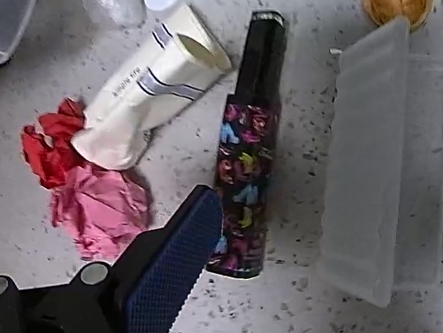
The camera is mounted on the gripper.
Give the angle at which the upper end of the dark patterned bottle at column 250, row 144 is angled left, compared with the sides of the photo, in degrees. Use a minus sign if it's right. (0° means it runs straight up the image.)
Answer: -6
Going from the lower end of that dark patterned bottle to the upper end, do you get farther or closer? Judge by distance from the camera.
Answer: Farther
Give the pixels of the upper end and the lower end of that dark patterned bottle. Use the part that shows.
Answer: column 270, row 10 and column 240, row 279
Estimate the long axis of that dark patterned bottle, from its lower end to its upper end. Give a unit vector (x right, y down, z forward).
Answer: [0.13, -0.98, 0.13]
